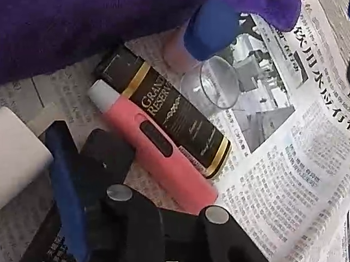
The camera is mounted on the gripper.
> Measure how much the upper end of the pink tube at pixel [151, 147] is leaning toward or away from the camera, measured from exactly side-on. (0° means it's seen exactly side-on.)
toward by 15 degrees
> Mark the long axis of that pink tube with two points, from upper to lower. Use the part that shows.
[94, 84] and [206, 210]
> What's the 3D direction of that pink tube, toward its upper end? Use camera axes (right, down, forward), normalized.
[-0.66, -0.71, -0.25]
